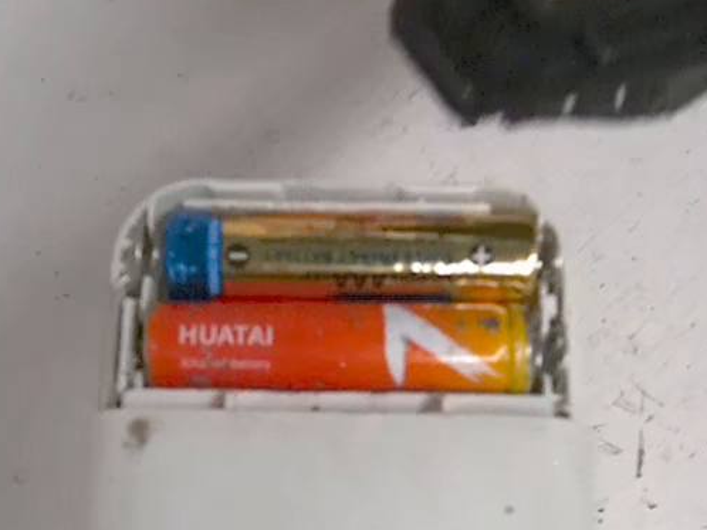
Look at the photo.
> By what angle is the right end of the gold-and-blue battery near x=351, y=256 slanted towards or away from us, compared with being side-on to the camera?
0 degrees
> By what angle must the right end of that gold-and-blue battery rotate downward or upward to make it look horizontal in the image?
turn it up by 1 degree
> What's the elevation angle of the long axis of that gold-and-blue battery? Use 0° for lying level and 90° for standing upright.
3 degrees
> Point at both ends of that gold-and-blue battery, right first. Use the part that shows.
x=544, y=258 and x=159, y=254
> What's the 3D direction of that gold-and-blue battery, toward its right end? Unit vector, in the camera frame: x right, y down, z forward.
x=1.00, y=0.01, z=0.01
